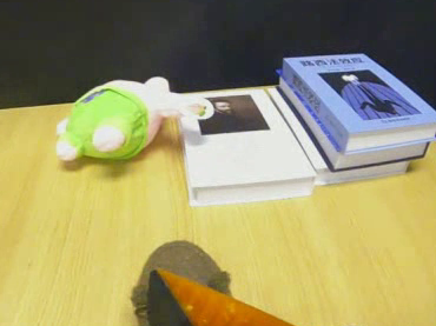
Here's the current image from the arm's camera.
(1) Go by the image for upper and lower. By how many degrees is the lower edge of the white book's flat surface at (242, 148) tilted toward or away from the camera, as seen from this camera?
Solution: toward by 53 degrees
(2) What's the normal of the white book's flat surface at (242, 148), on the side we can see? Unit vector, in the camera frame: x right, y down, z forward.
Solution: x=0.06, y=-0.77, z=-0.64
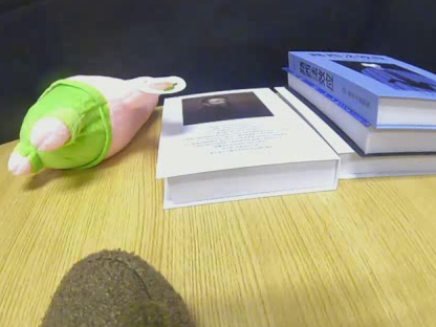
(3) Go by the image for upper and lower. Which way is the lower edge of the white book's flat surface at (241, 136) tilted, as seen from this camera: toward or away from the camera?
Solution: toward
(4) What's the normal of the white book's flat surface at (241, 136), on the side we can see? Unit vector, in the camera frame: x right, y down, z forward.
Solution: x=-0.08, y=-0.85, z=-0.51
